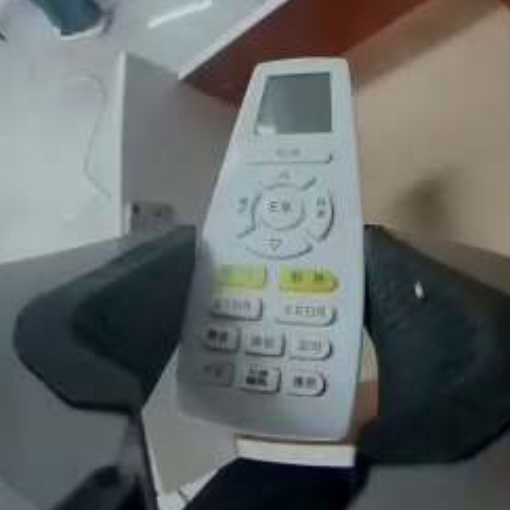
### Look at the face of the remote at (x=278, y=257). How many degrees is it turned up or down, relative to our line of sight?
Up by 11°

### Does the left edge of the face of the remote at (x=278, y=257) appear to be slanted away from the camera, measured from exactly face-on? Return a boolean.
True

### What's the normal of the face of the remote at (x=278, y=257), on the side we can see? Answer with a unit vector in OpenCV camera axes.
(-0.21, -0.20, -0.96)

